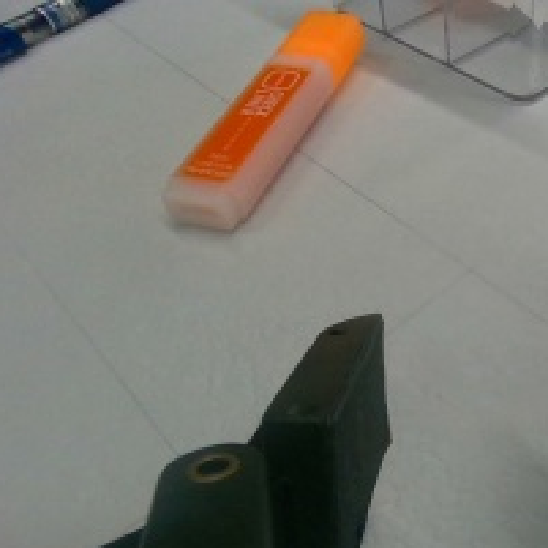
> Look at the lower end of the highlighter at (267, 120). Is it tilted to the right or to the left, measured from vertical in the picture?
left
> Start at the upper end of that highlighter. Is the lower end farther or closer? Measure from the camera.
closer
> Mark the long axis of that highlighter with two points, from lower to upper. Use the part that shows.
(189, 228) and (347, 9)
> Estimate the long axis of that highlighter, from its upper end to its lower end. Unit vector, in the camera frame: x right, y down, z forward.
(-0.42, 0.75, -0.51)
